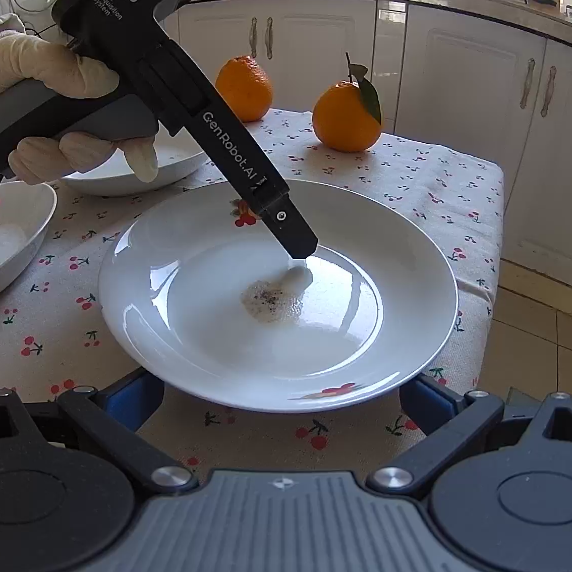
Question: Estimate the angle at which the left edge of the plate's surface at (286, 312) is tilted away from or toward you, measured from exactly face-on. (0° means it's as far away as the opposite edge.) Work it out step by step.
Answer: Normal (right, down, forward): [0.03, -0.66, -0.75]
Result: 2° toward

